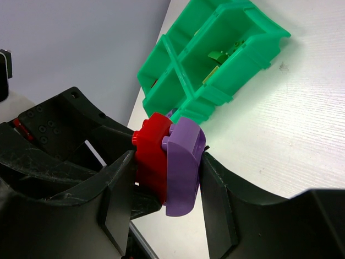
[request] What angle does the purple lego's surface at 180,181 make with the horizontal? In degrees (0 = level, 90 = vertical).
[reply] 58°.
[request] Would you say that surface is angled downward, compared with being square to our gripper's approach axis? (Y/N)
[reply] N
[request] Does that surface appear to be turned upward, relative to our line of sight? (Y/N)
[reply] N
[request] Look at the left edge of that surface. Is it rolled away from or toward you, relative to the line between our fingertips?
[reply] Away.
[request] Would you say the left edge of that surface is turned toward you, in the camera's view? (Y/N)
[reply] N
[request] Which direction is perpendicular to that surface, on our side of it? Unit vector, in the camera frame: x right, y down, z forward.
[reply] x=-0.19, y=0.49, z=-0.85
